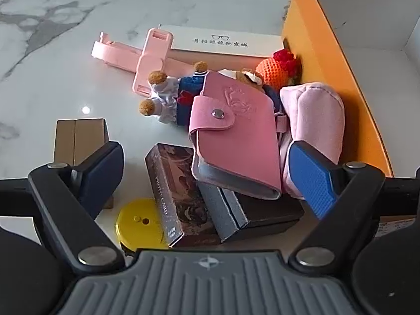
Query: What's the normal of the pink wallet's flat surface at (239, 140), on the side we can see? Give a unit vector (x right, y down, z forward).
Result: [0.44, -0.55, -0.71]
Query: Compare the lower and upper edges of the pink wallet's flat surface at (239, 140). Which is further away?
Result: upper
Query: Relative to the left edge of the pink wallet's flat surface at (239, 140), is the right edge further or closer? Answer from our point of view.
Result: further
